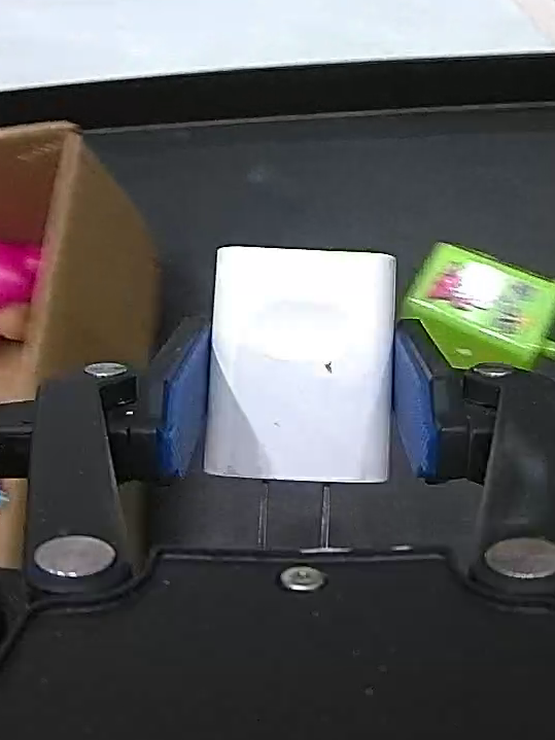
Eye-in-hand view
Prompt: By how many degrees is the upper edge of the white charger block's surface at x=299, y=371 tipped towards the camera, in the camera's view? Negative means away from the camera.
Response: -1

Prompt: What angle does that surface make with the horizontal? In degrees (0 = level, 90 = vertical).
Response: 20 degrees

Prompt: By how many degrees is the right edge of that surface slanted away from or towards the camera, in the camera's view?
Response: 3 degrees towards

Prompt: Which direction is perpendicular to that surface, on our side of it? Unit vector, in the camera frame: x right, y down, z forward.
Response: (-0.08, -0.03, -1.00)

